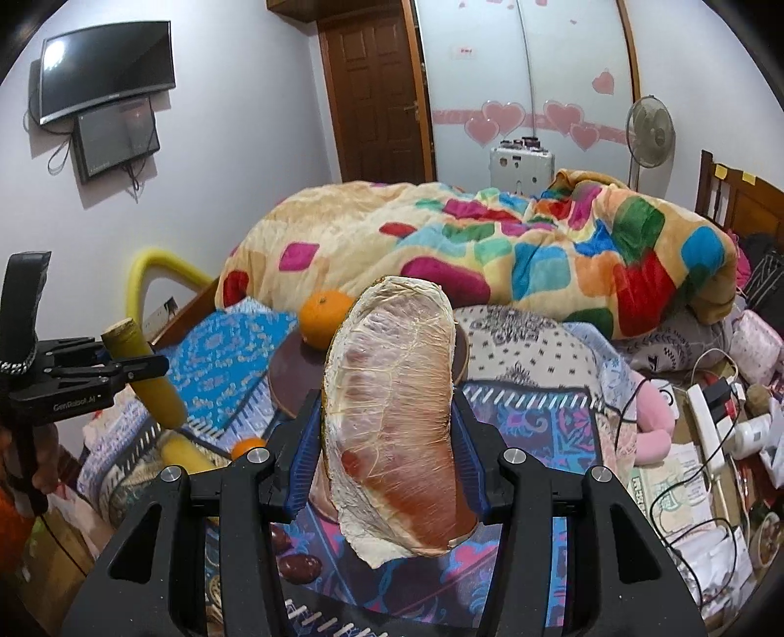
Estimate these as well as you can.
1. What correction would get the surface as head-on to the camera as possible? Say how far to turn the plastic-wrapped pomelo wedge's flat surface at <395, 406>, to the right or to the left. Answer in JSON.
{"turn": "left", "degrees": 4}
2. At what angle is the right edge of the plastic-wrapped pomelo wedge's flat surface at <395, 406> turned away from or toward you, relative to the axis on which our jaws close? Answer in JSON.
{"direction": "away", "degrees": 1}
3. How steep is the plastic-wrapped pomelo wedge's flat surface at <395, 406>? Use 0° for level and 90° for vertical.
35°
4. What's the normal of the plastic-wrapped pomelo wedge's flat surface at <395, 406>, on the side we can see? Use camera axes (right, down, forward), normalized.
[0.05, -0.40, -0.91]
